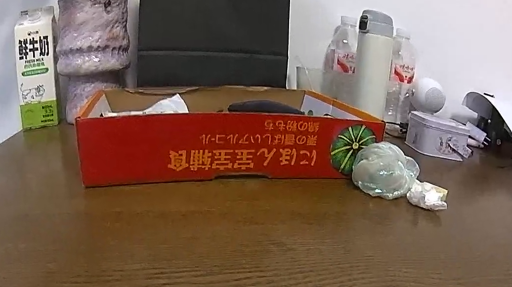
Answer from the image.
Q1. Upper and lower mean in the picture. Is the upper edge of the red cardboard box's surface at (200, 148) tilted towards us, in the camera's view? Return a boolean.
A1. true

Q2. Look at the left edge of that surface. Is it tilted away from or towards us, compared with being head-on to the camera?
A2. towards us

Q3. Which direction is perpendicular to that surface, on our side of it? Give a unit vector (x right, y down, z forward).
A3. (0.28, 0.34, -0.90)

